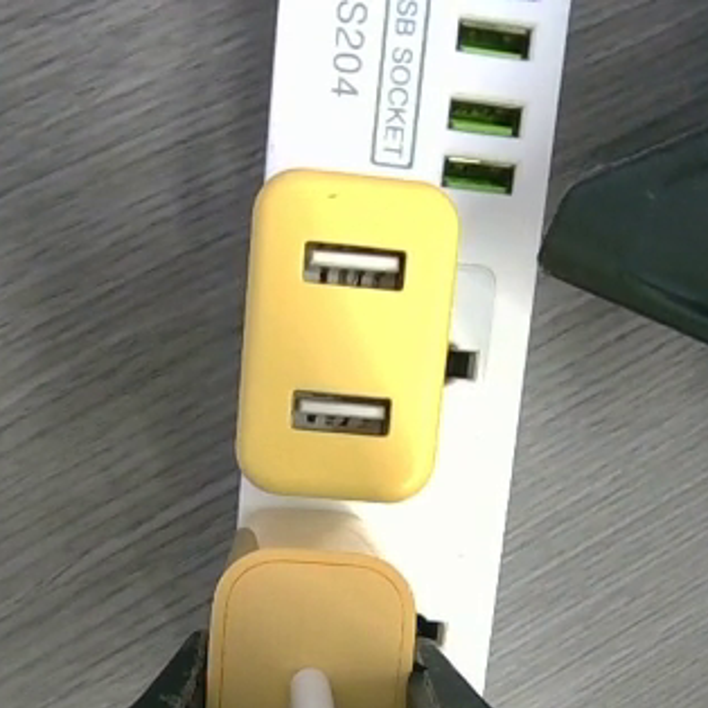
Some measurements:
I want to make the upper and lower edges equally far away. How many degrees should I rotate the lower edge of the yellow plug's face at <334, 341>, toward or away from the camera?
0 degrees
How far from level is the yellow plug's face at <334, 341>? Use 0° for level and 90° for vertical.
13 degrees
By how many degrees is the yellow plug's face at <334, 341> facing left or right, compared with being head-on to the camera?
right by 4 degrees
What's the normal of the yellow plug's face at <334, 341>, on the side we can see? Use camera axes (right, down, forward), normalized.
(0.08, 0.02, -1.00)
